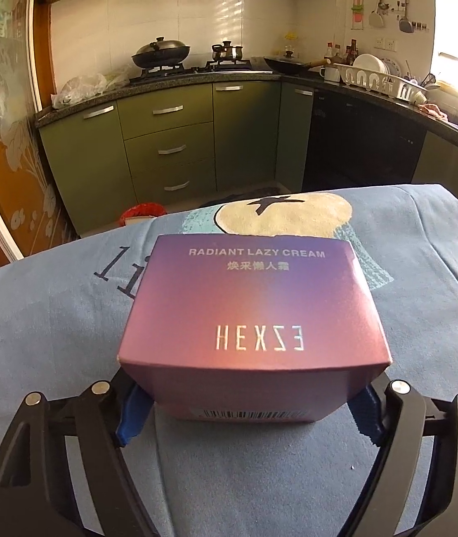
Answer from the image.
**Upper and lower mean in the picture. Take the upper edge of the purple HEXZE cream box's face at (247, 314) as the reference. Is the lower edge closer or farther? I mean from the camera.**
Closer.

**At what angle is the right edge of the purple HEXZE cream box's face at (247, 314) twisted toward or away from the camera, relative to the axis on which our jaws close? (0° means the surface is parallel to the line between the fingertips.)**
1° away.

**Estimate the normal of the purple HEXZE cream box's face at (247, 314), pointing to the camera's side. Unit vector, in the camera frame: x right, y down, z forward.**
(-0.02, -0.68, -0.74)

